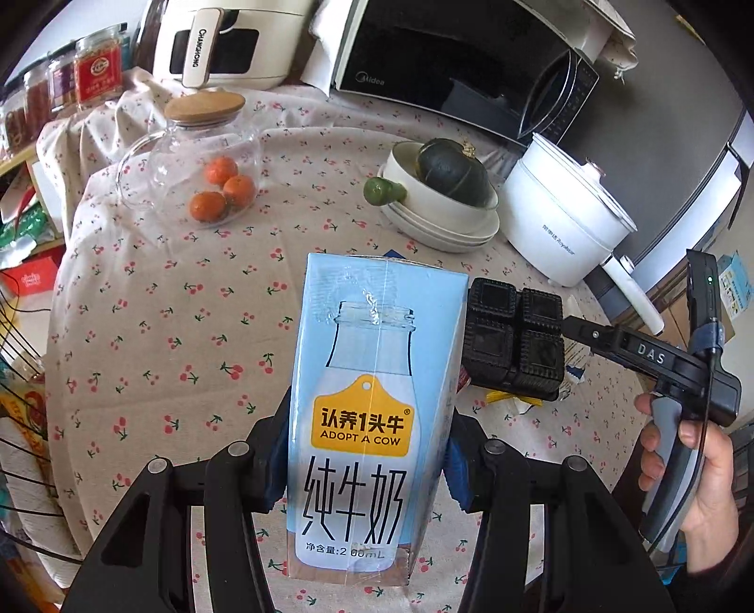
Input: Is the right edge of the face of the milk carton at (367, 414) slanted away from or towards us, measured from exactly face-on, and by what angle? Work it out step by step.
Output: Normal (right, down, forward): x=0.05, y=-0.18, z=-0.98
Result: 1 deg away from us
